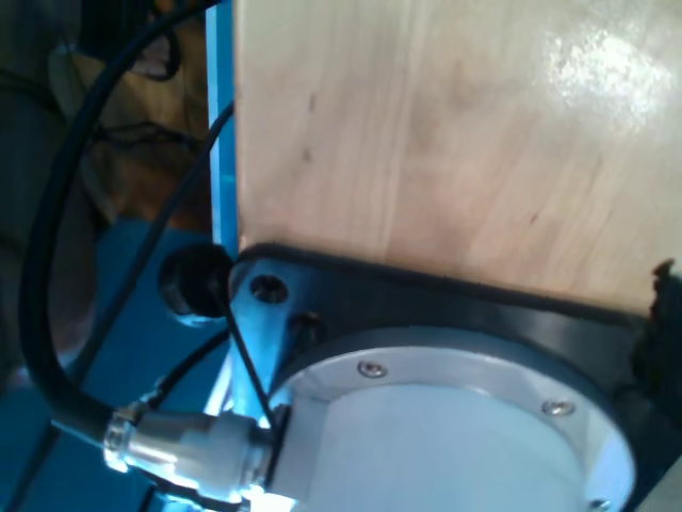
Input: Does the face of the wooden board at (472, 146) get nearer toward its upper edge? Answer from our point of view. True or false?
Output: True
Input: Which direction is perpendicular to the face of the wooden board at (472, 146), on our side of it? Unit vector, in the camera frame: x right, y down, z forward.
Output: x=-0.18, y=0.64, z=-0.75
